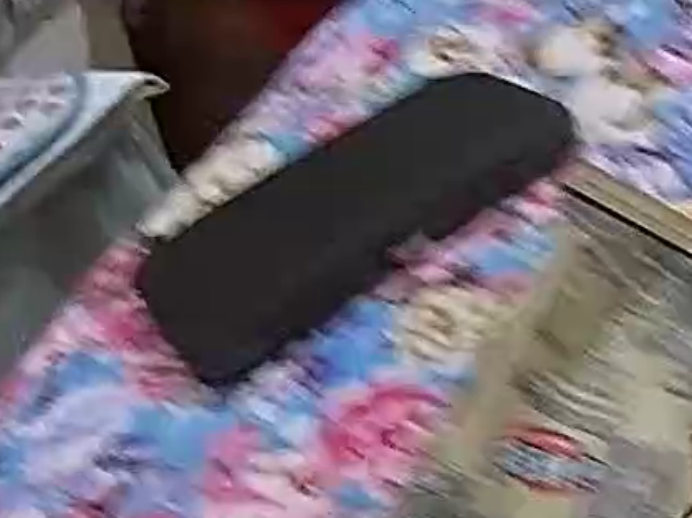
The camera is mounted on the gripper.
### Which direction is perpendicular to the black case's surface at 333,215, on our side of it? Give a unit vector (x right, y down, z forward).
x=-0.31, y=-0.77, z=-0.55

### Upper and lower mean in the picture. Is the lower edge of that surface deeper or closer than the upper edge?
closer

